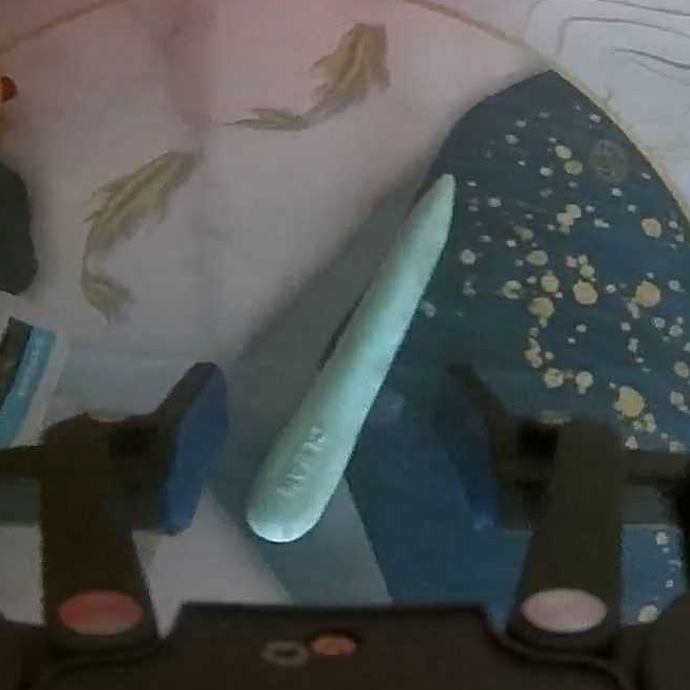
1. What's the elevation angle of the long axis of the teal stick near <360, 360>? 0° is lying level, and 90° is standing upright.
4°
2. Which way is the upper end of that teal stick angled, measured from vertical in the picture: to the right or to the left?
Right
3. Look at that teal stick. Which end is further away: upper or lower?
The upper end
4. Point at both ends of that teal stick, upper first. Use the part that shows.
<452, 175> and <265, 542>
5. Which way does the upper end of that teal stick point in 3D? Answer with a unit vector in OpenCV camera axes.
x=0.42, y=-0.81, z=0.41
